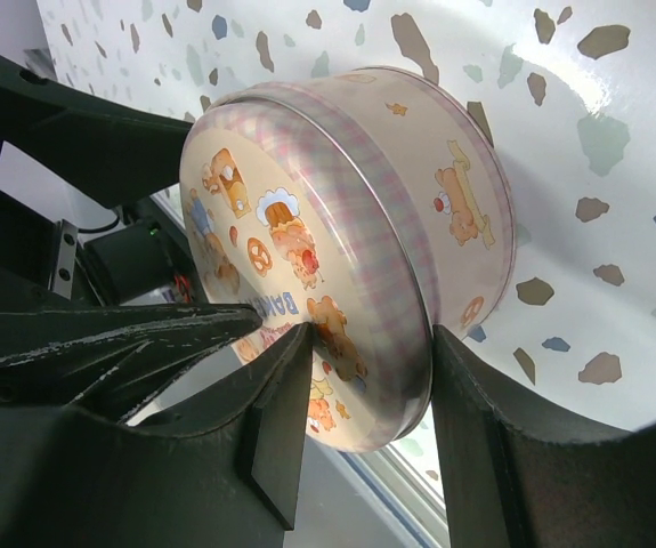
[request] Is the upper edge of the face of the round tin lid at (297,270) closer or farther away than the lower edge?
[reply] Closer
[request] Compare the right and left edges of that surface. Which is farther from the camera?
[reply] The left edge
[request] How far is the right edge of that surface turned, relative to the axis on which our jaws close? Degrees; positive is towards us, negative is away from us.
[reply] 44
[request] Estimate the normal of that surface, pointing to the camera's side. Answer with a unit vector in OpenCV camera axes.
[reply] x=-0.75, y=0.39, z=-0.54
